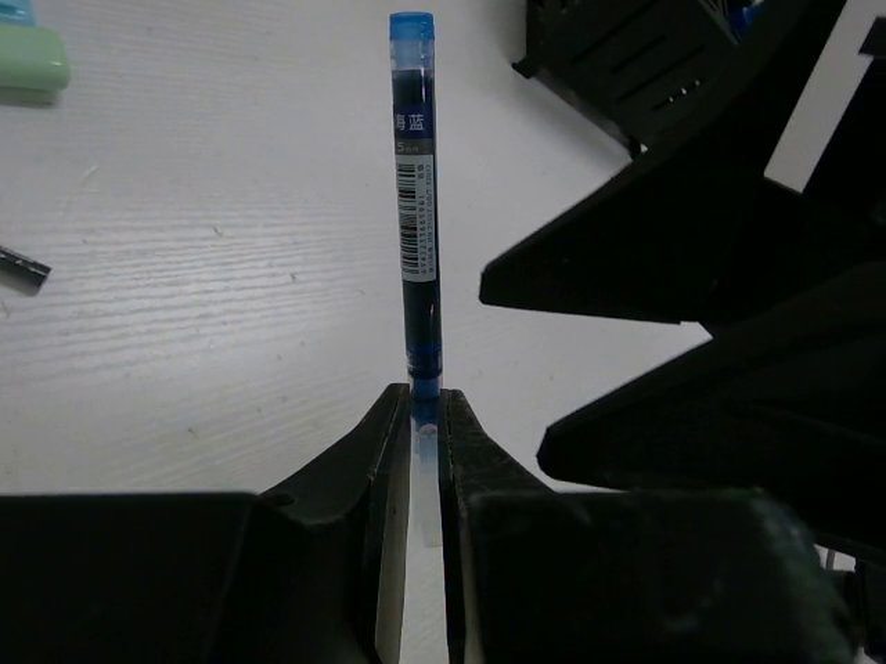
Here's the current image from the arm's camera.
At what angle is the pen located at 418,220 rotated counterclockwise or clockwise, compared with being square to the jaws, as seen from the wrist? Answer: 1° counterclockwise
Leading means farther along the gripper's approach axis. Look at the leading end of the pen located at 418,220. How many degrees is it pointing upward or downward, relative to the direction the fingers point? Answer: 64° upward
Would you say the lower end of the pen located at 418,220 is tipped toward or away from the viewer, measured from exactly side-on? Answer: Away from the viewer
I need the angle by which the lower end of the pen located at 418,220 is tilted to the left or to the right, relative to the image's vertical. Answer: 2° to the right
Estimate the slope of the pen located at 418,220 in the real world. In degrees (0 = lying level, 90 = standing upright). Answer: 31°
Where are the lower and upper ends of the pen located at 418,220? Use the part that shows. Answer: 425,401 and 410,13
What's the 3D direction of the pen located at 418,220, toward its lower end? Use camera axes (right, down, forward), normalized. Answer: x=0.02, y=0.91, z=0.41
